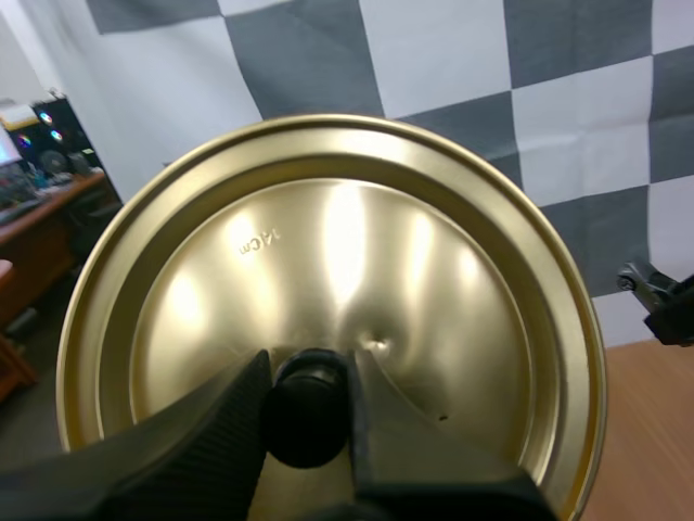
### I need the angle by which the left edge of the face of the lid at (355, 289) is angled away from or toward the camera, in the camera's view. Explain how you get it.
Normal (right, down, forward): [-0.02, -0.06, -1.00]
Result: 0°

